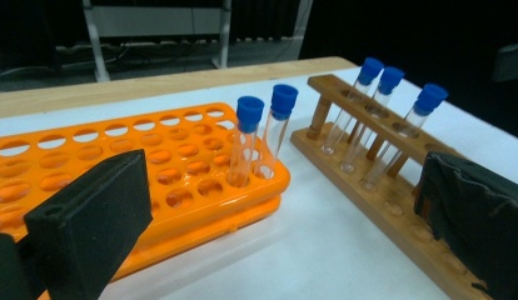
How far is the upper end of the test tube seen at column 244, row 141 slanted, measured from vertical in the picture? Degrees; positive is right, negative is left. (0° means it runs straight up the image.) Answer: 9
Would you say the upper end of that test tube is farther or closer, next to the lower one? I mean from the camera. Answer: Closer
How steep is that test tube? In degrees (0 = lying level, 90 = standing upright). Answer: 89°
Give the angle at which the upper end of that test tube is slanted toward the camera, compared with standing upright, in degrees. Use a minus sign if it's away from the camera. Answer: 1
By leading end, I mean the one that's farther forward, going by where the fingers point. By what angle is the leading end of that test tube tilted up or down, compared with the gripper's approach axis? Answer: 67° down
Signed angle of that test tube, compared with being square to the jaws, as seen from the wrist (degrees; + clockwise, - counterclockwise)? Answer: 10
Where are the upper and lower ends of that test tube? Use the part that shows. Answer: column 251, row 96 and column 236, row 187
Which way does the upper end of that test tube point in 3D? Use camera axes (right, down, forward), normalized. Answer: x=0.16, y=-0.75, z=-0.64
